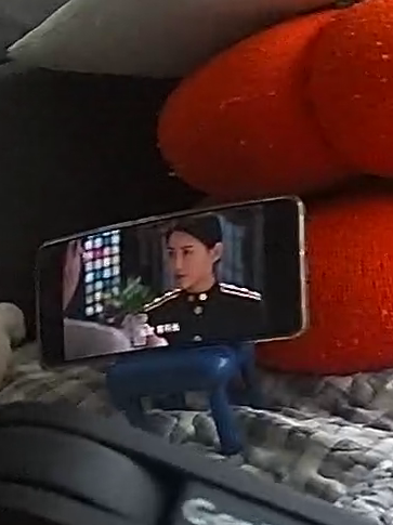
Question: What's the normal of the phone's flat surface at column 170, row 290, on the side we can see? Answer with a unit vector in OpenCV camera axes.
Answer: x=-0.41, y=-0.16, z=-0.90

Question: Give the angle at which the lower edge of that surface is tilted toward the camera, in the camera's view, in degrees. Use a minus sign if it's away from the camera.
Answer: 8

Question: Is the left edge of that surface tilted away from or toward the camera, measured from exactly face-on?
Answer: Away.

